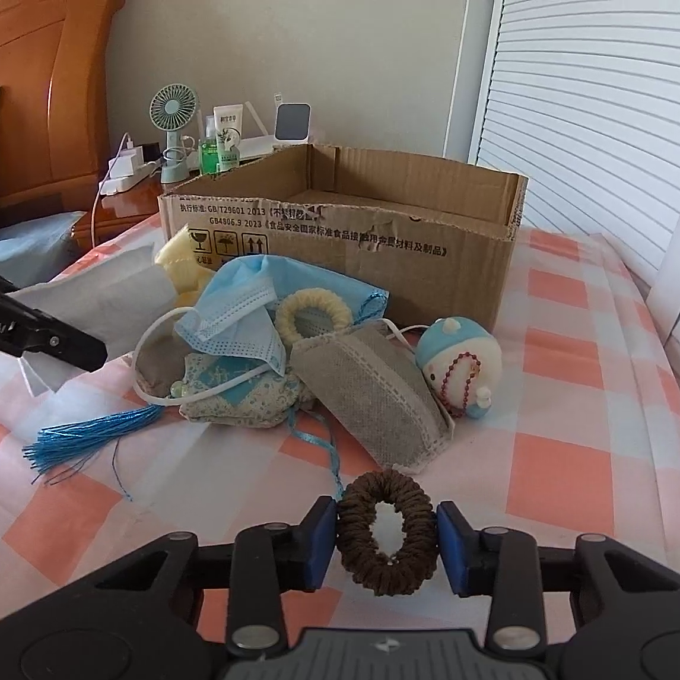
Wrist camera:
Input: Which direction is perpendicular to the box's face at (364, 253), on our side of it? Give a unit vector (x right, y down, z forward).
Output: [-0.36, 0.52, -0.77]
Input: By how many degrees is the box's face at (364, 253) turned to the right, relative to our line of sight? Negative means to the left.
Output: -20
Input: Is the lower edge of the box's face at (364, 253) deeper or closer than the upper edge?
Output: Deeper
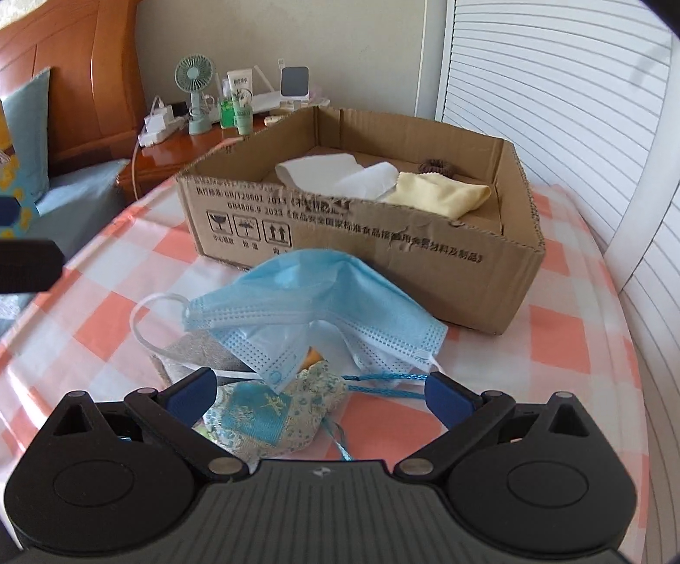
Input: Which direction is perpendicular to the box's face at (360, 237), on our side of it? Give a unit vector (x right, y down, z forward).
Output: [-0.34, 0.64, -0.69]
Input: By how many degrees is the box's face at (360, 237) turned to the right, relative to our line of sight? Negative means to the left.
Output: -20
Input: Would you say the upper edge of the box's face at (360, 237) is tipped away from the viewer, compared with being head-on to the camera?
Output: No
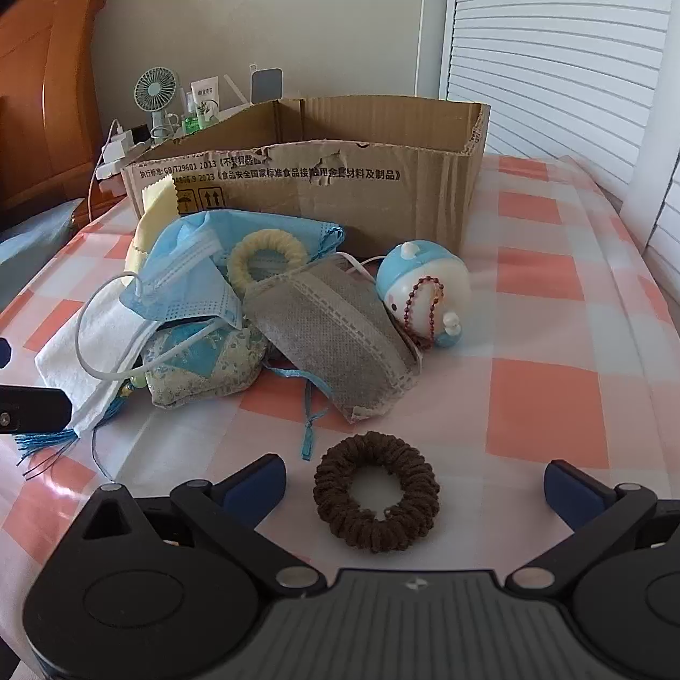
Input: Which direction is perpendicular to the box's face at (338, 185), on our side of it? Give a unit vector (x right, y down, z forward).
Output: [-0.30, 0.67, -0.68]
